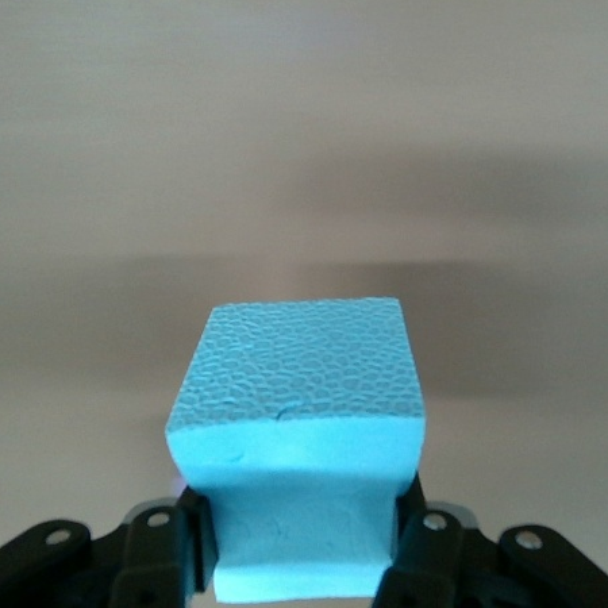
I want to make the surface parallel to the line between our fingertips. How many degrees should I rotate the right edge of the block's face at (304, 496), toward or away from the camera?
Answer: Turn it toward the camera by 1°
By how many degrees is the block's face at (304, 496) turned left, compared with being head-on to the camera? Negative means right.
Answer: 3
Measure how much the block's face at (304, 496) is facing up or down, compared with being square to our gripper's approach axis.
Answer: Down by 18°
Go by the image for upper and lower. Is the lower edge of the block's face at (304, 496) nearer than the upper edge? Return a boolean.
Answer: False
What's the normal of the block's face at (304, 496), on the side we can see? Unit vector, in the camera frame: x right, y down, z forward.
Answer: (-0.05, 0.44, -0.90)
